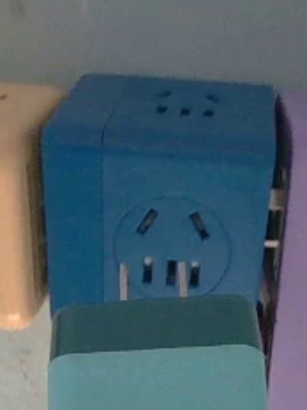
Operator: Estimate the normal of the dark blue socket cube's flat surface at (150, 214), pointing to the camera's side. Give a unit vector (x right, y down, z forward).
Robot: x=-0.09, y=0.35, z=-0.93
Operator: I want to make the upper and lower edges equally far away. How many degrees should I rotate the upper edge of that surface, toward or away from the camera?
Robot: Turn it away from the camera by 22 degrees
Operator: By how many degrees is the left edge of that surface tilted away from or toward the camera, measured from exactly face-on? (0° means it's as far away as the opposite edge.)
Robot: Away by 5 degrees
